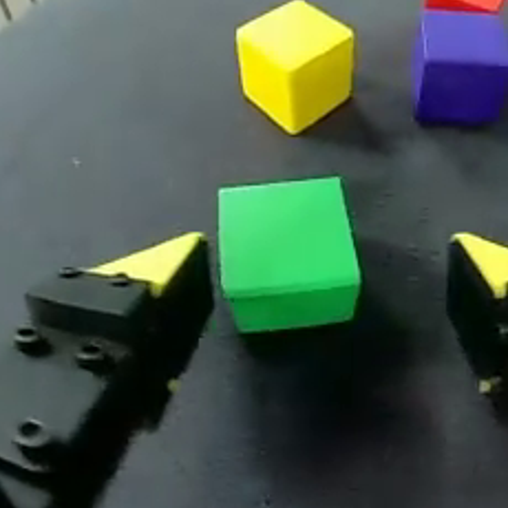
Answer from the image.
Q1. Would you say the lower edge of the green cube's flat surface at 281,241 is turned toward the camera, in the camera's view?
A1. Yes.

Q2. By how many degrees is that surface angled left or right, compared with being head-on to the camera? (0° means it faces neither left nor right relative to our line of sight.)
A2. 5° left.

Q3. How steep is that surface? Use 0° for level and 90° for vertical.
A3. 1°.

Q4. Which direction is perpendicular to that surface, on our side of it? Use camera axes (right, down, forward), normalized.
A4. x=-0.12, y=-0.43, z=-0.89

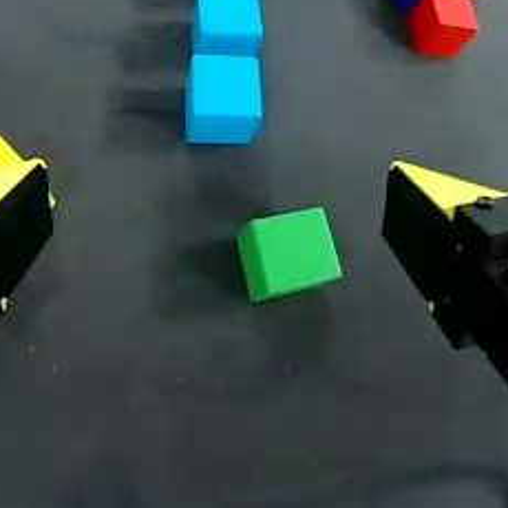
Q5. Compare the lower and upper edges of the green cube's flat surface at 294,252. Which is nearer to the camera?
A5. The lower edge.

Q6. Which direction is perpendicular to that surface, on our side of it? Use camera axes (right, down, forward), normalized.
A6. x=0.23, y=-0.18, z=-0.96

